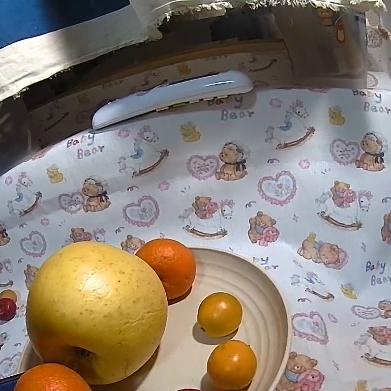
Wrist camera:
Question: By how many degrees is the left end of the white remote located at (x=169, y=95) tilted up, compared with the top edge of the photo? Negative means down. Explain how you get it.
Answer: Ends: left (x=90, y=122); right (x=251, y=79)
Result: -15

